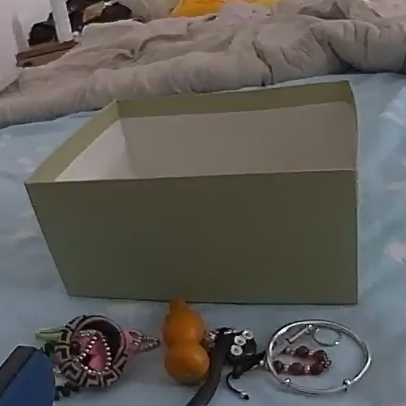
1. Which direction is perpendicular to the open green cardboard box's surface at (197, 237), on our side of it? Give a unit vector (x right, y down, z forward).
x=-0.25, y=0.50, z=-0.83
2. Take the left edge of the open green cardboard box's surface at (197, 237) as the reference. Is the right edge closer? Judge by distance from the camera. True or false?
True
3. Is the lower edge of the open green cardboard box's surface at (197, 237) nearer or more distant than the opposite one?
More distant
